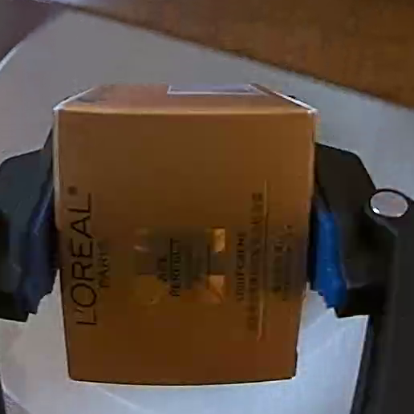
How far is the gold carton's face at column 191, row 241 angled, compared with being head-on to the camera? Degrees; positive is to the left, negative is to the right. -2
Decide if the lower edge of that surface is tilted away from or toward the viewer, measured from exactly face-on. Away
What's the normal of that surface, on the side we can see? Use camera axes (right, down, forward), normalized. [0.06, 0.24, -0.97]
